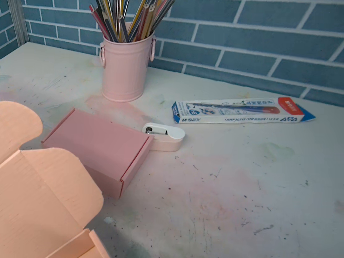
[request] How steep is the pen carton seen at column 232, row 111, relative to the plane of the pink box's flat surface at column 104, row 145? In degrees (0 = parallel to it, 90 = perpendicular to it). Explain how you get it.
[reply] Ends: right column 316, row 110; left column 171, row 112
Axis, left to right (right, down, forward): (0.96, 0.04, 0.28)
Other normal: (0.22, -0.74, -0.63)
Result: 0°
